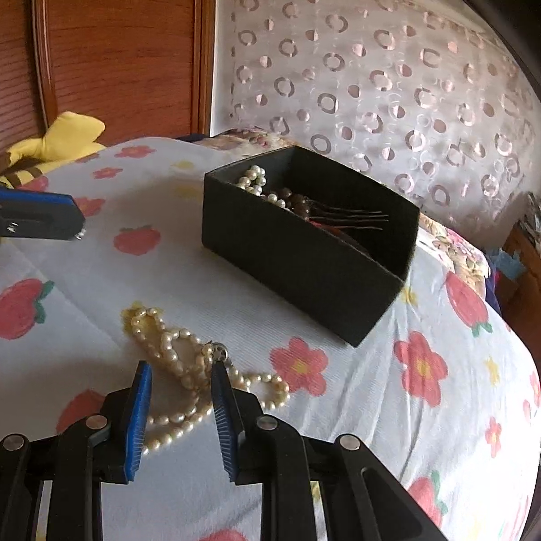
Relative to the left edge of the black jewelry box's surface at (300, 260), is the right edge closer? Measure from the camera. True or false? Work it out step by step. Normal (right, down, forward): (-0.54, 0.48, -0.69)
Result: true
